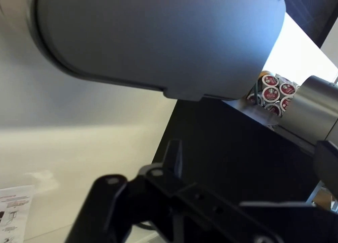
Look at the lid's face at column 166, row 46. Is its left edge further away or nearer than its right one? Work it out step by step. Normal (right, down, forward): [0.64, 0.47, -0.61]
Result: Nearer.
